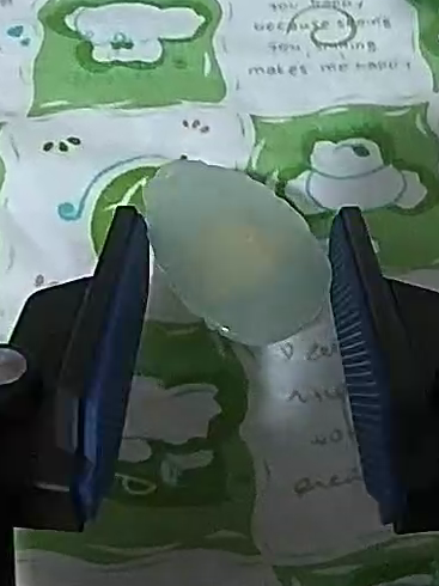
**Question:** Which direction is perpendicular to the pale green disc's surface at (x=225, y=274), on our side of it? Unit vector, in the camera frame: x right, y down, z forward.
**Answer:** [0.01, -0.06, -1.00]

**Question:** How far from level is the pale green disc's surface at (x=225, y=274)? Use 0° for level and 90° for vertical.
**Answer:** 19 degrees.

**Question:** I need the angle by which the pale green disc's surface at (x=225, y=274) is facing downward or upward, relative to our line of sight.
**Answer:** Up by 5 degrees.

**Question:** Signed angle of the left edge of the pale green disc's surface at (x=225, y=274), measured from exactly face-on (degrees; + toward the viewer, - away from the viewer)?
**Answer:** 1

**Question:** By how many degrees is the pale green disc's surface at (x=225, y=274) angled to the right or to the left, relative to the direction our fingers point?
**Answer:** Right by 2 degrees.

